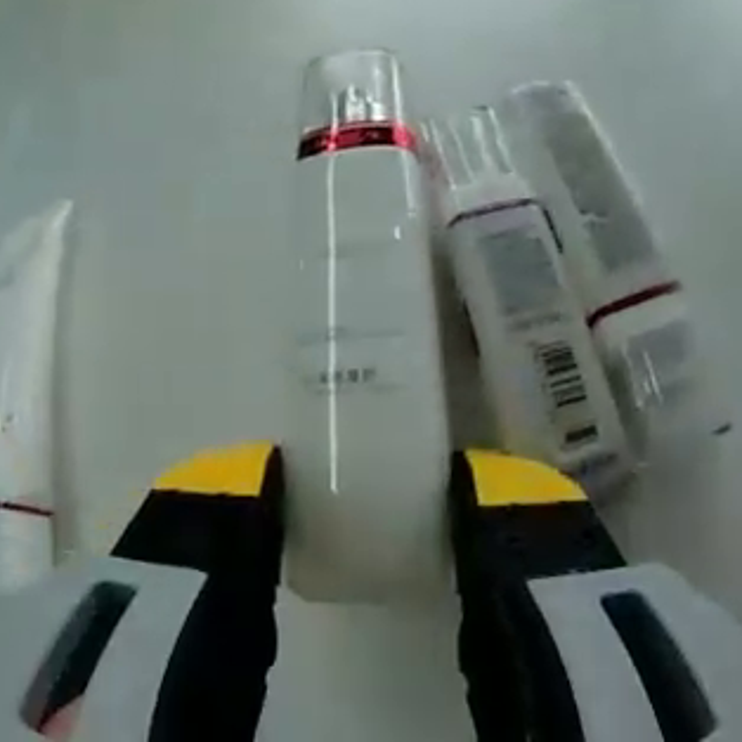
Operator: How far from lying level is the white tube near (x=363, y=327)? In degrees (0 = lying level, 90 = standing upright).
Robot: 0°
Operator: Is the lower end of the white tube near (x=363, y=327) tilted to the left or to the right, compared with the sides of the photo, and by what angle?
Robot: To the right by 2°
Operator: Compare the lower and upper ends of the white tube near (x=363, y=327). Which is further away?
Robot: The upper end
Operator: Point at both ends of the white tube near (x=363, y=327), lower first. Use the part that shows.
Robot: (x=373, y=599) and (x=355, y=53)
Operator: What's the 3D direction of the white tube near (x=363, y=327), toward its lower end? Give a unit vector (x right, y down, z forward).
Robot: x=0.04, y=0.96, z=-0.27
